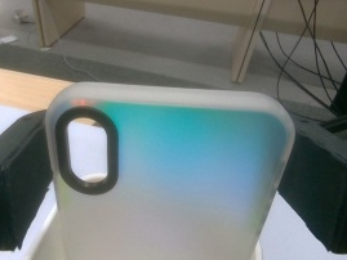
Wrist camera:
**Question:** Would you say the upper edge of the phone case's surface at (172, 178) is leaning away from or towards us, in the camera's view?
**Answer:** Towards us

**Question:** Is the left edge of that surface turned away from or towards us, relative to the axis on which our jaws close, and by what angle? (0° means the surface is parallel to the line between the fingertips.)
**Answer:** Away from us by 3°

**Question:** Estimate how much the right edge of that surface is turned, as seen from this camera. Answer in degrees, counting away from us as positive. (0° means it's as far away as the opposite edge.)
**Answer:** 4

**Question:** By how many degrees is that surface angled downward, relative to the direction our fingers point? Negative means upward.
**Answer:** 9

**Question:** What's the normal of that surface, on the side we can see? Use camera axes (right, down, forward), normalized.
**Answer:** [0.07, 0.53, -0.85]

